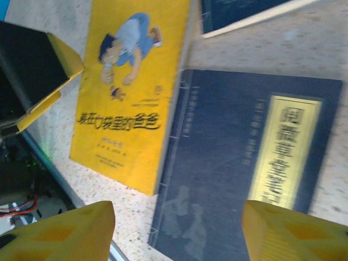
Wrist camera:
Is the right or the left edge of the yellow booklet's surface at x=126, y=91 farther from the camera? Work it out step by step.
Normal (right, down, forward): x=-0.52, y=-0.01, z=-0.85
Result: left

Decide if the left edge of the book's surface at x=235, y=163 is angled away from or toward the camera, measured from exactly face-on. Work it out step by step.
Normal (right, down, forward): x=-0.54, y=0.01, z=-0.84
Result: away

